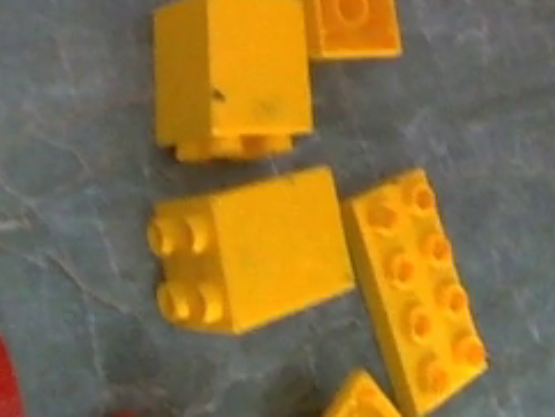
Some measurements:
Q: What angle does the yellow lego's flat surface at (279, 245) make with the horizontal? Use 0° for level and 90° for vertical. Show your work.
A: Normal (right, down, forward): [0.56, -0.06, -0.83]
Up: [0.56, -0.04, -0.83]
Result: 1°
